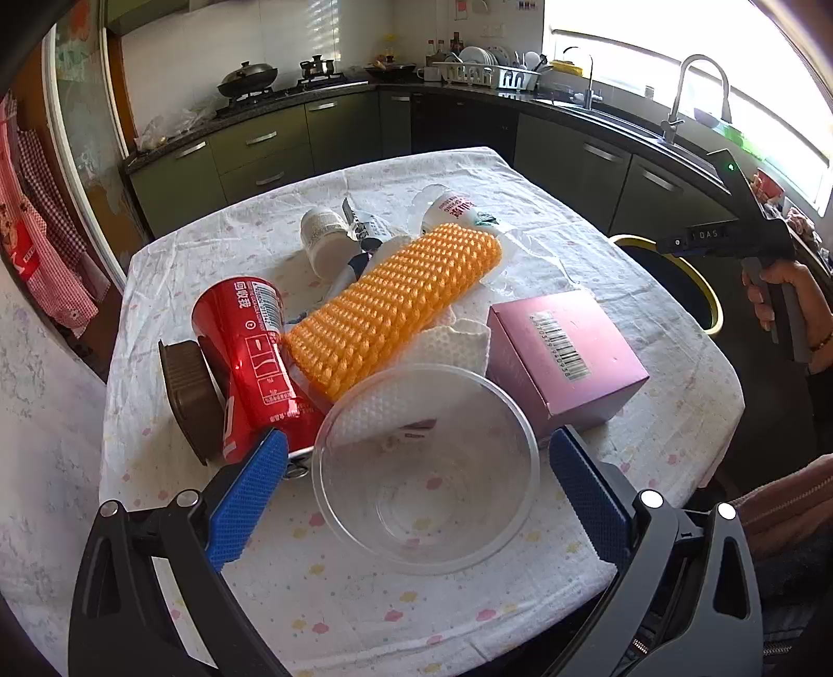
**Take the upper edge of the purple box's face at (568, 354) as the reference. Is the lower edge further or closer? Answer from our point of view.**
closer

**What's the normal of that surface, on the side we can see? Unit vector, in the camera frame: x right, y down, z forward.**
(-0.01, -0.64, -0.77)

